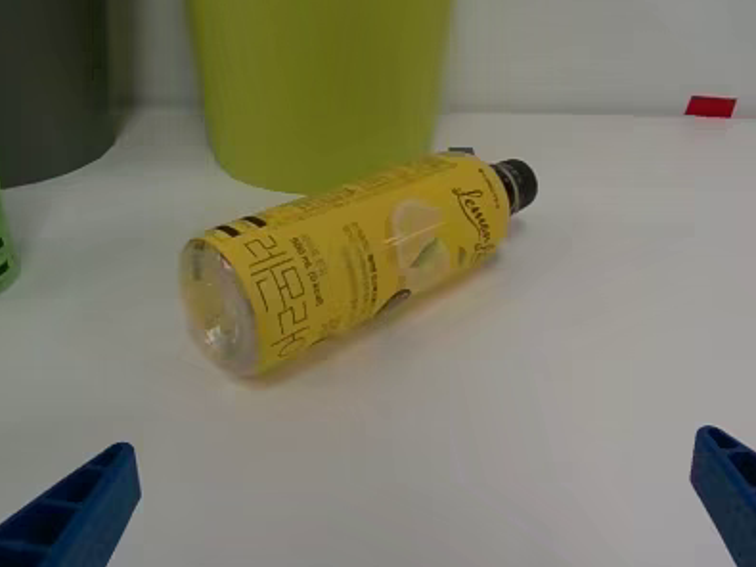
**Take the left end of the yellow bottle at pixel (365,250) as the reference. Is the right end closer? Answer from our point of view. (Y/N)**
N

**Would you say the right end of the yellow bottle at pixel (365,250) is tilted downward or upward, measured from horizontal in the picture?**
upward

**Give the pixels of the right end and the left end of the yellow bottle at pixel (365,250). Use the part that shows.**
(534,178) and (190,325)

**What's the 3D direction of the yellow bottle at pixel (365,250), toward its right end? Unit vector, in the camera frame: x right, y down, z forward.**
(0.74, -0.35, 0.58)

